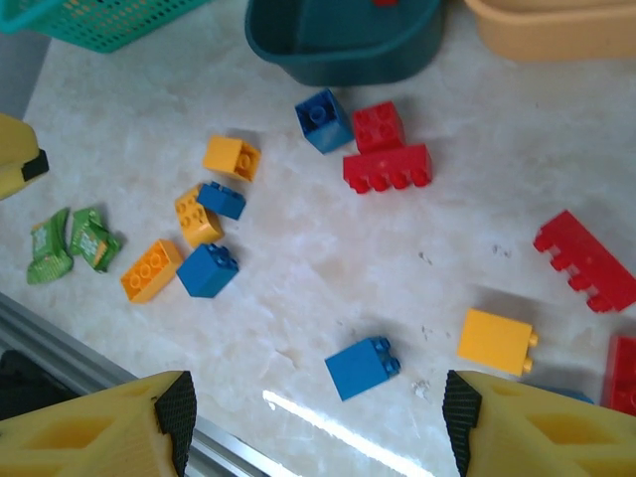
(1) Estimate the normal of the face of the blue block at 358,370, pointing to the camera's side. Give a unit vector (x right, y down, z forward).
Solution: (-0.41, -0.18, -0.89)
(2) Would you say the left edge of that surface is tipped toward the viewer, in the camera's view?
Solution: no
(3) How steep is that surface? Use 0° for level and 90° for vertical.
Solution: 0°
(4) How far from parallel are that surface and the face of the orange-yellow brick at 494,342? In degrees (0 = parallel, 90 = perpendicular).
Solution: 2°
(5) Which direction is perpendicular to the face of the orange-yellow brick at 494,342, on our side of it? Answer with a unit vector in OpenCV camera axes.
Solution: (-0.40, -0.21, -0.89)
